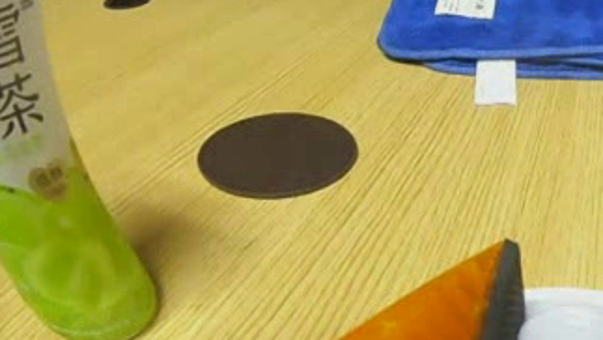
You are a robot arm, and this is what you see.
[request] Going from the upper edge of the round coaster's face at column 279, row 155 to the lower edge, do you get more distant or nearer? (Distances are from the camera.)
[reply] nearer
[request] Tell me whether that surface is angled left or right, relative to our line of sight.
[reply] left
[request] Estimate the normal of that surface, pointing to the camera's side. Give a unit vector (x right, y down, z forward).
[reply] [-0.14, -0.83, -0.54]
